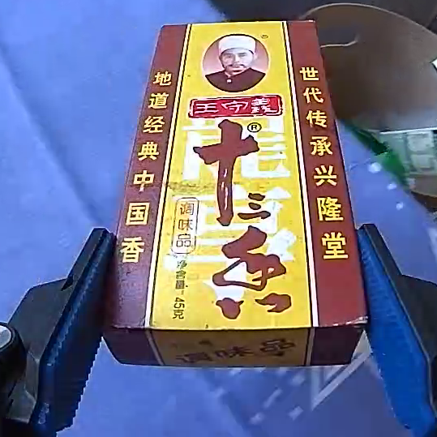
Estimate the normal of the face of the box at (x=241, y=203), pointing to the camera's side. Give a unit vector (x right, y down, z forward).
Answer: (-0.07, -0.53, -0.85)
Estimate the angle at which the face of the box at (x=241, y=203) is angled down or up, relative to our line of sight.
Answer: Up by 34 degrees
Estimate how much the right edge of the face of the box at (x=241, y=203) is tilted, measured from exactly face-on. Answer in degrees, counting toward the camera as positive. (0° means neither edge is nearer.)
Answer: 3
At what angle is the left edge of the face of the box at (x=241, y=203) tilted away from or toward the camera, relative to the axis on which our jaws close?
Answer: Away by 4 degrees
